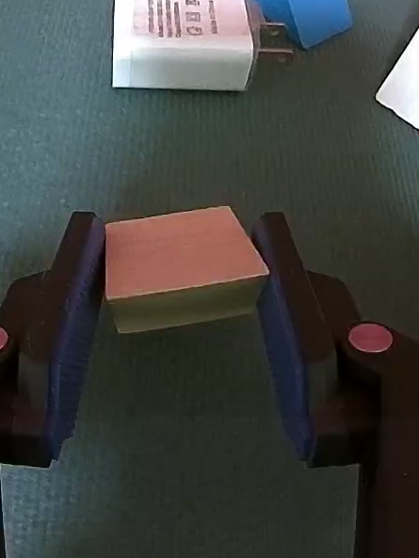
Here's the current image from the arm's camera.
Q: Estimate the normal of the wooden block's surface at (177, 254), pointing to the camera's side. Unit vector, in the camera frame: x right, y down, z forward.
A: x=-0.08, y=-0.76, z=-0.64
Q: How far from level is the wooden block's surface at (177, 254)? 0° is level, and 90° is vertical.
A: 31°
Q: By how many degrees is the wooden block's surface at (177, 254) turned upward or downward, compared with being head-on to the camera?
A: 53° upward
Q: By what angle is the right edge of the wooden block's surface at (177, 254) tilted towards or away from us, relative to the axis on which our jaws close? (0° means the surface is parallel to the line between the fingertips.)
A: 6° towards us
